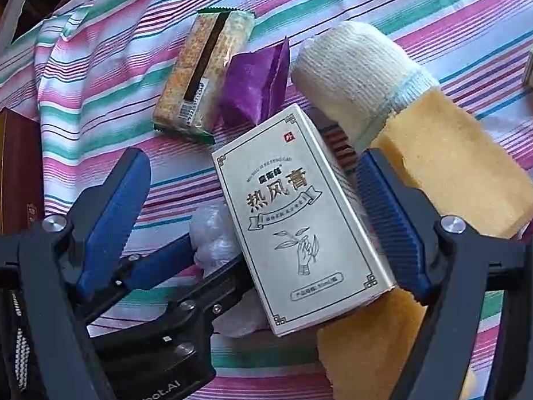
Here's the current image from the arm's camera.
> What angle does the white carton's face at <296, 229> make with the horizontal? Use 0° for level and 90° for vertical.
2°.
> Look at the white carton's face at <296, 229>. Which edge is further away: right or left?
Left.
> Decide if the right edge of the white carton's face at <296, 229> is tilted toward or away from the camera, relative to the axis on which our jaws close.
Toward.
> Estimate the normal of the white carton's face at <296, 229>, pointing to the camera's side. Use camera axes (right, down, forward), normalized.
x=-0.44, y=-0.18, z=-0.88
